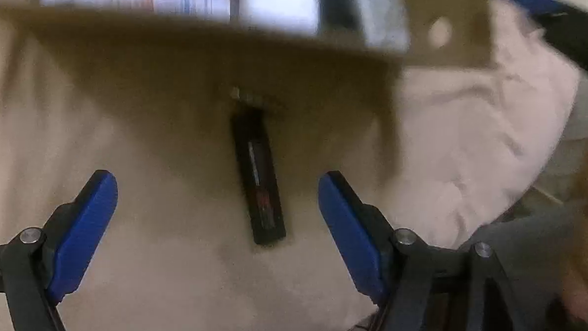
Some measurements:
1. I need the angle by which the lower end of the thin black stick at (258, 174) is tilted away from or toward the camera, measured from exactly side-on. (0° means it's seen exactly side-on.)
Away from the camera by 2 degrees
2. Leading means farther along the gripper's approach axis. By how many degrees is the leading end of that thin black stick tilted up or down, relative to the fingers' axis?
Up by 60 degrees
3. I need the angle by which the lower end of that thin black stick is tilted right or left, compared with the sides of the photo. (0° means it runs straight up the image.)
Right by 10 degrees
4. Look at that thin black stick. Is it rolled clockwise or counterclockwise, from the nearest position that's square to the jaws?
Counterclockwise
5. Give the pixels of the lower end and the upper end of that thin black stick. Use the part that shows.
(271, 246) and (244, 102)
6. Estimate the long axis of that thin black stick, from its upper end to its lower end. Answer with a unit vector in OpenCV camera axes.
x=0.20, y=0.98, z=0.04
